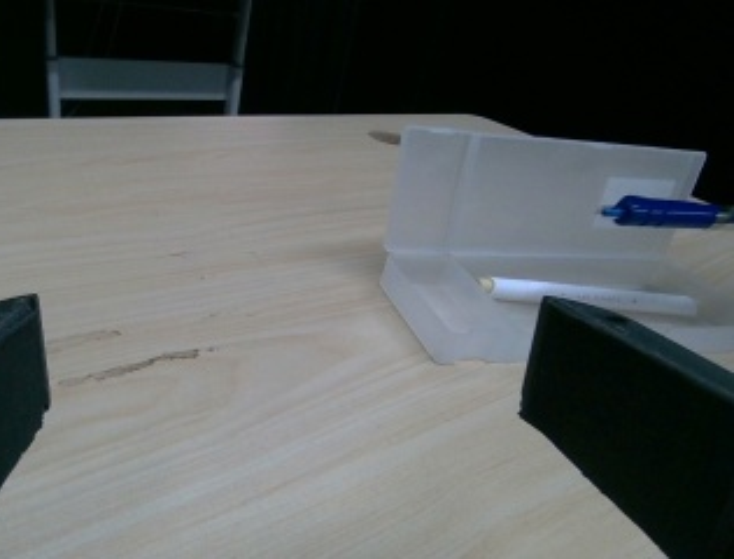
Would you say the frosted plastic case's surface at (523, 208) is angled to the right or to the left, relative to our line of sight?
to the right
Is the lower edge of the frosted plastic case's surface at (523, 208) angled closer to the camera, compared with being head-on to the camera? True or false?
false
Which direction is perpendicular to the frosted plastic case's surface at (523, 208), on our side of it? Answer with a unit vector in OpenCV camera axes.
[0.43, 0.41, -0.80]
